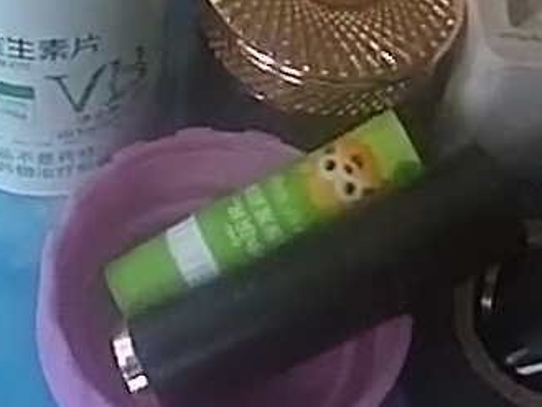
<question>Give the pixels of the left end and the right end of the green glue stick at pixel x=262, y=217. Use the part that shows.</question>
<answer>x=110, y=294 and x=412, y=139</answer>
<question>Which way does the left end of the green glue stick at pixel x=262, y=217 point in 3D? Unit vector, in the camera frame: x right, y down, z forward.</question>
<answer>[-0.89, 0.45, 0.08]</answer>
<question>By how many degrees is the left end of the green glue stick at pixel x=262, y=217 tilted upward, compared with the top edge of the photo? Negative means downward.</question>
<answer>-27</answer>
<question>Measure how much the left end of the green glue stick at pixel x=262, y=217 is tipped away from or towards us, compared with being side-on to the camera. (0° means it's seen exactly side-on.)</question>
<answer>away from us by 5°</answer>
